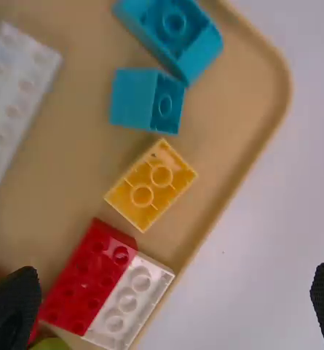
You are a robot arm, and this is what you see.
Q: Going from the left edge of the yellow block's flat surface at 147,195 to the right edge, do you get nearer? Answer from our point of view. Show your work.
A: Normal (right, down, forward): (0.20, 0.17, -0.97)
Result: nope
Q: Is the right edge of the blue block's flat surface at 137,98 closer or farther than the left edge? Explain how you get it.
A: Normal (right, down, forward): (-0.57, 0.05, -0.82)
Result: closer
